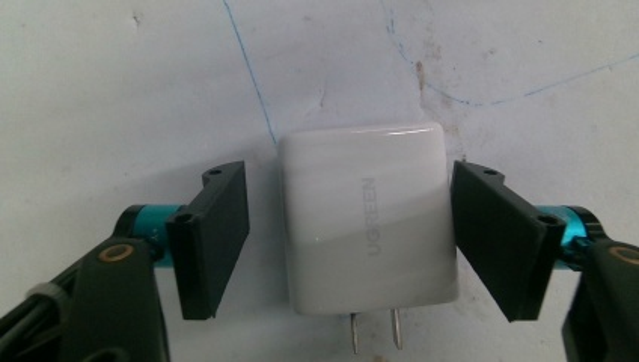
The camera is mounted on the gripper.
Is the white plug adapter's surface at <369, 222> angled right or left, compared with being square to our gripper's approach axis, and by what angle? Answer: 1 degree left
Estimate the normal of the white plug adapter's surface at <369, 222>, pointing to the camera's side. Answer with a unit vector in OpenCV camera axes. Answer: [-0.02, -0.07, -1.00]
